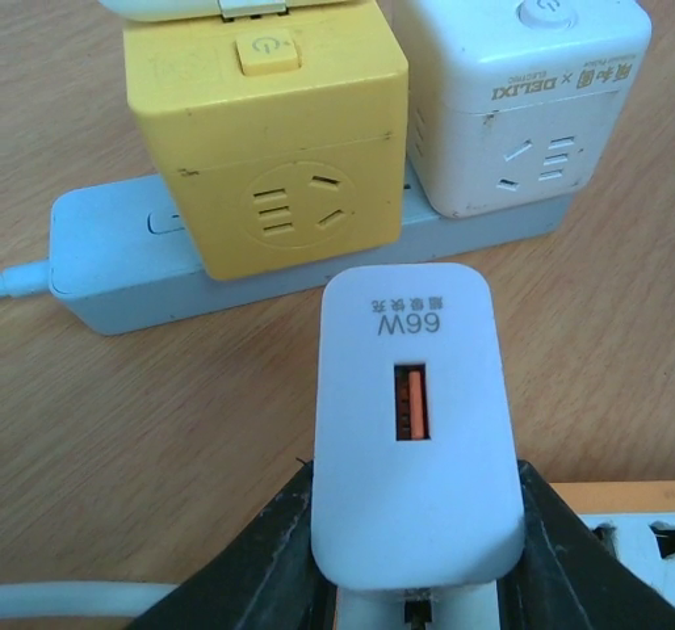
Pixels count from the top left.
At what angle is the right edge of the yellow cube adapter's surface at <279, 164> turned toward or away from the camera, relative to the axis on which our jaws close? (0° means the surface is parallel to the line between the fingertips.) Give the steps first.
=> Normal (right, down, forward): (0.24, 0.83, -0.51)
Line between the fingertips: (0.99, 0.01, -0.16)
Result: away by 19°
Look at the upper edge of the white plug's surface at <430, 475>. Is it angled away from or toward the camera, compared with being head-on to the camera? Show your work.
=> Normal (right, down, forward): (-0.10, -0.51, -0.86)
Result: away
